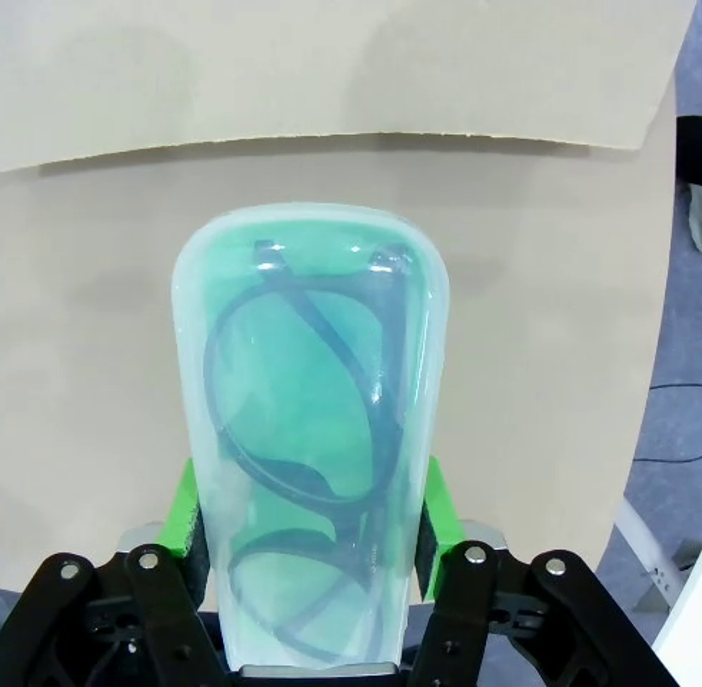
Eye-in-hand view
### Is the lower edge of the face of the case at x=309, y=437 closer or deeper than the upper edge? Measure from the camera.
Deeper

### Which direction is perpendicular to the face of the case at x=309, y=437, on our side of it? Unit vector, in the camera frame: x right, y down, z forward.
x=0.03, y=0.25, z=-0.97

